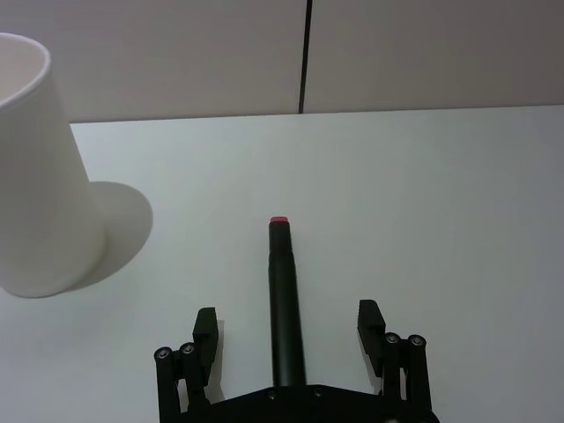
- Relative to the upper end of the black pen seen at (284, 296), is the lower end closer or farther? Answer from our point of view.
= Closer.
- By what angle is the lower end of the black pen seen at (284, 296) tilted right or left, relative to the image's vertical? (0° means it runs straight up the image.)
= 4° right.
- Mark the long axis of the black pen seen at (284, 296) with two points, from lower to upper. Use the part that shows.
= (290, 385) and (278, 216)
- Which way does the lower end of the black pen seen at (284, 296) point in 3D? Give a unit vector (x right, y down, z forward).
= [0.06, 0.76, -0.64]
